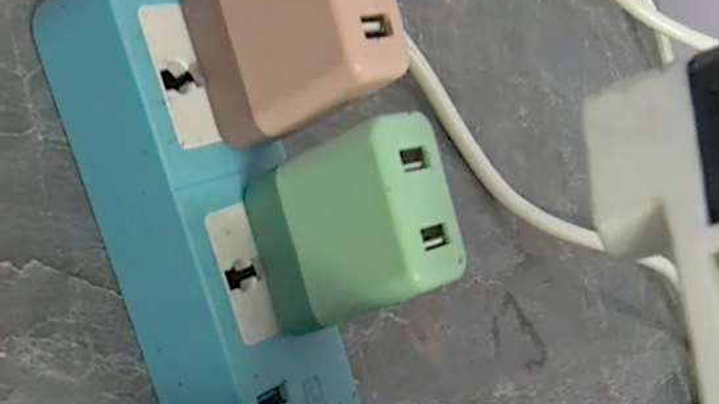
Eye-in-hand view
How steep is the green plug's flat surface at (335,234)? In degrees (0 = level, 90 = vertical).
89°
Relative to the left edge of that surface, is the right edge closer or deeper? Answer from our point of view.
closer
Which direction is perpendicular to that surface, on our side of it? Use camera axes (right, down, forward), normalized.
x=-0.55, y=0.12, z=-0.82
